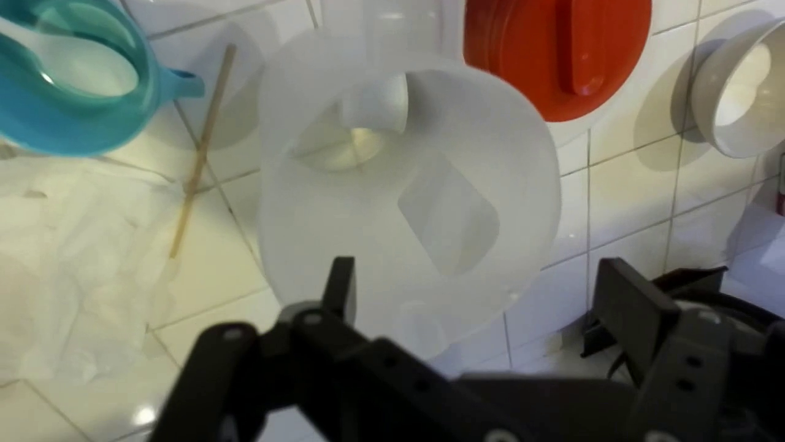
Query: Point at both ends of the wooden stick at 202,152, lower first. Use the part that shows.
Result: 173,259 and 232,43
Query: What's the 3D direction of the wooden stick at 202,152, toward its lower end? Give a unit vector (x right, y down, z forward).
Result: (-0.40, 0.85, 0.35)
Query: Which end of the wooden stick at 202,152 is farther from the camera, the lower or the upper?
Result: the lower end
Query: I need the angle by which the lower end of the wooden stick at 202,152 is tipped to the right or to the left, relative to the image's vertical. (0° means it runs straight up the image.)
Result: to the left by 15 degrees
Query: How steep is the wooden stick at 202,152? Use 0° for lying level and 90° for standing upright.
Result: 1 degree
